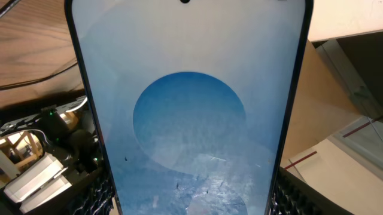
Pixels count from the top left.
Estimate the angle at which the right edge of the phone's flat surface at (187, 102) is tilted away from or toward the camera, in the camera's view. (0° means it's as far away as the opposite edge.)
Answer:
Toward the camera by 3°.
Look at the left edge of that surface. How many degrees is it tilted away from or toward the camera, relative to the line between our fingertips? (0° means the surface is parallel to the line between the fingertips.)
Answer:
Away from the camera by 1°.
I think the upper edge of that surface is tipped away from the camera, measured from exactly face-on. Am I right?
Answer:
No.
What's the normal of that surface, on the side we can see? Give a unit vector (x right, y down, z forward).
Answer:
[-0.03, 0.35, -0.94]
